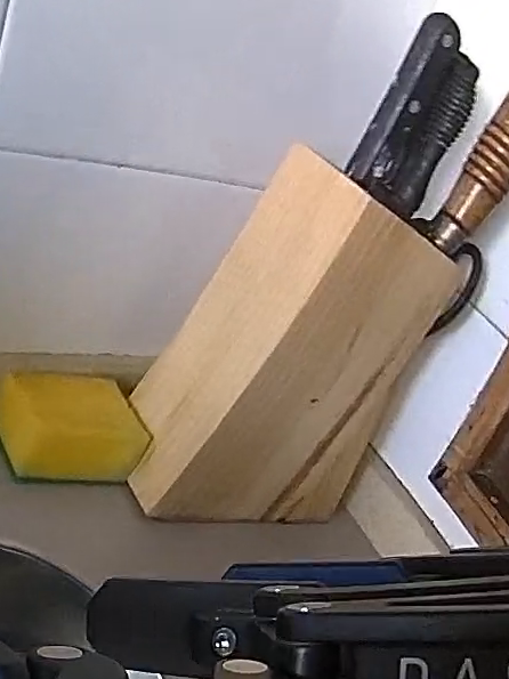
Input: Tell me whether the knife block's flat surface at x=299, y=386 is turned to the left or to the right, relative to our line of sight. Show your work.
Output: Normal (right, down, forward): (0.48, 0.57, -0.67)
Result: Right
